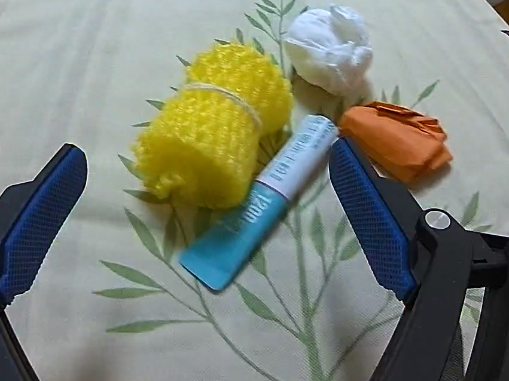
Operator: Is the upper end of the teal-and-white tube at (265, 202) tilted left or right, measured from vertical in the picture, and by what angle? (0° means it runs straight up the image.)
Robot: Right by 39 deg
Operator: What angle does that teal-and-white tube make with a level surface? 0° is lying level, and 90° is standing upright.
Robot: 6 deg
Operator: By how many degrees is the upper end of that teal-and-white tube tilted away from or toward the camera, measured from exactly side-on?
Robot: Away by 16 deg
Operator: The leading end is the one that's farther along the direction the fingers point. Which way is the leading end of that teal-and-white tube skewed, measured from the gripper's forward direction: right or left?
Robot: Right
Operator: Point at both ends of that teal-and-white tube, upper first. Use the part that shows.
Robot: (328, 118) and (197, 281)
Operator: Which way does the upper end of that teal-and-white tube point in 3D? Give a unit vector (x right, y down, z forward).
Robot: [0.60, -0.76, 0.26]
